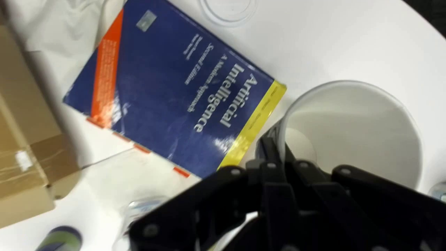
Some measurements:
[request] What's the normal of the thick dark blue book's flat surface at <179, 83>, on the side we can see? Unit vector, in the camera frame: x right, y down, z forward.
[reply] x=0.17, y=0.14, z=-0.97
